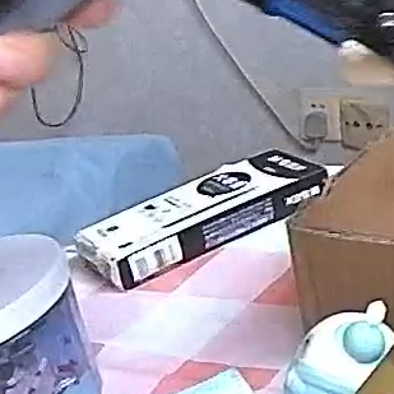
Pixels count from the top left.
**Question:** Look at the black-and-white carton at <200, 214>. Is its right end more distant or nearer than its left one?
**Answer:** more distant

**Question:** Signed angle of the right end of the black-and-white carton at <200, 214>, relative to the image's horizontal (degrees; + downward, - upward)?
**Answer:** -22

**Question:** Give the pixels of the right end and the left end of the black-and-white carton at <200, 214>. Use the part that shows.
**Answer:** <325, 166> and <79, 267>

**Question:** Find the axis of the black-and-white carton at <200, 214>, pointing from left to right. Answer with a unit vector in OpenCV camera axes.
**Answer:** x=0.88, y=-0.32, z=0.35

